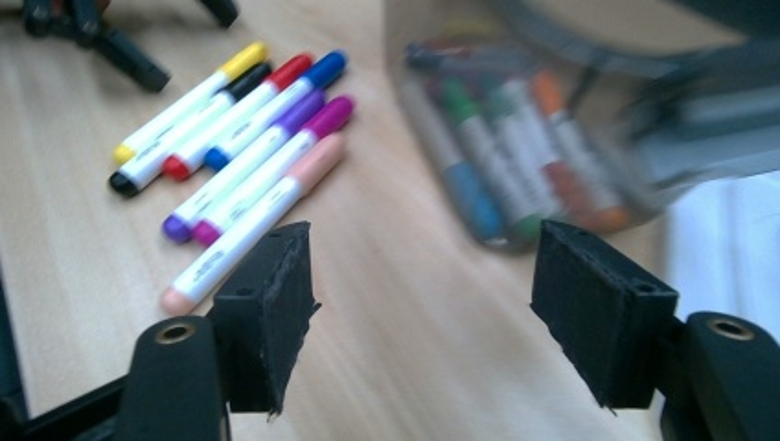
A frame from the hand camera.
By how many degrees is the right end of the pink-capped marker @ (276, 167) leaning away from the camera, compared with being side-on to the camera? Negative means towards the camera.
29
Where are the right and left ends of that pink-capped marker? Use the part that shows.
(350, 98) and (197, 241)
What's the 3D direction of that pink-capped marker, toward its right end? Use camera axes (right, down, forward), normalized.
(0.50, -0.68, 0.53)
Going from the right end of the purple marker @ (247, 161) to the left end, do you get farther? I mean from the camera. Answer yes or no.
no
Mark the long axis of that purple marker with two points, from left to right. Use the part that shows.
(166, 234) and (323, 93)
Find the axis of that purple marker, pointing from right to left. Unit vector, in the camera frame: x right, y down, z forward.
(-0.49, 0.69, -0.54)
